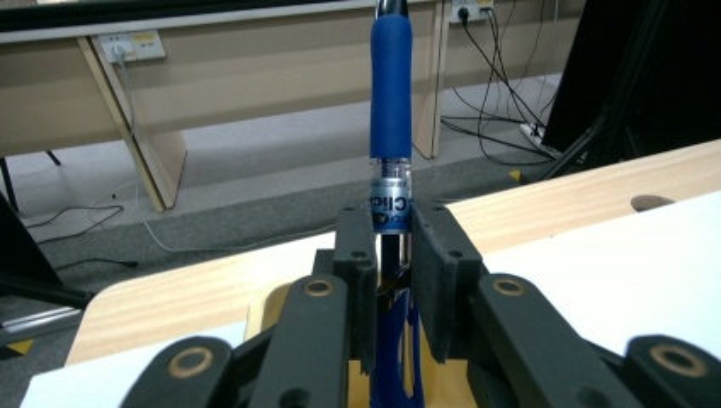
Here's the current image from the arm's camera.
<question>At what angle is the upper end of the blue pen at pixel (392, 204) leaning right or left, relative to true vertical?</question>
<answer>4° right</answer>
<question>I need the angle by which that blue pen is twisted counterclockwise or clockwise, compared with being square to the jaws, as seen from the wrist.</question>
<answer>1° counterclockwise</answer>
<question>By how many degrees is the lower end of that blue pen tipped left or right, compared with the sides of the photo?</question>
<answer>1° right</answer>
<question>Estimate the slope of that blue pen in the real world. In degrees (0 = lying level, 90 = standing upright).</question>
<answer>56°</answer>
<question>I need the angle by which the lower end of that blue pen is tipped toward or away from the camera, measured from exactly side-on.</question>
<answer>4° away</answer>
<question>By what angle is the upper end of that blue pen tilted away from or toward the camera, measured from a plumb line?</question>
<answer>34° away</answer>
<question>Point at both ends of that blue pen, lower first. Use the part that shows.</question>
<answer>(395, 407) and (389, 0)</answer>
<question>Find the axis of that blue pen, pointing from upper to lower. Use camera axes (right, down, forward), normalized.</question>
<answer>(0.02, 1.00, 0.05)</answer>
